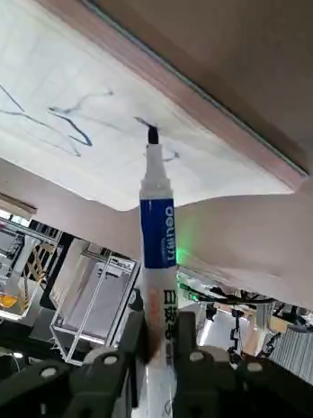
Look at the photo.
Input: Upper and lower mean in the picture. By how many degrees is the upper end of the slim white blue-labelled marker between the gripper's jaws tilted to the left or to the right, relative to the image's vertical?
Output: 2° left
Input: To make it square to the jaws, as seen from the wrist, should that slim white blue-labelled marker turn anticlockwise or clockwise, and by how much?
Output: turn it 1° clockwise
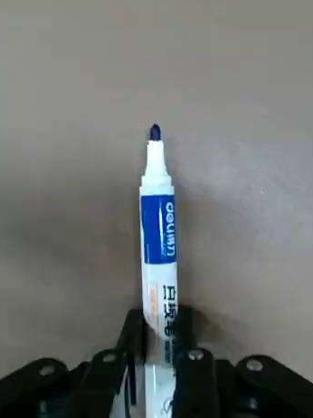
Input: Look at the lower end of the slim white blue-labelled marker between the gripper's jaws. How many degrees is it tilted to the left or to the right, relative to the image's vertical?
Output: 1° right
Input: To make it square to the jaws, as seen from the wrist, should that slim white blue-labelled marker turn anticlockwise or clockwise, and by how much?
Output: turn it 1° clockwise
